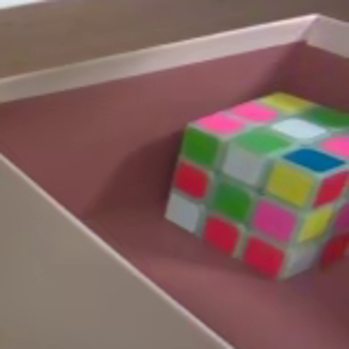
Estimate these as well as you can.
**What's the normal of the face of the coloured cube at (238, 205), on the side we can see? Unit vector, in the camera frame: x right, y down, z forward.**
(-0.64, 0.32, -0.70)

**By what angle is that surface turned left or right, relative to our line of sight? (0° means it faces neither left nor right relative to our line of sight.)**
40 degrees left.

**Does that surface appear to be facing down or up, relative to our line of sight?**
Down.

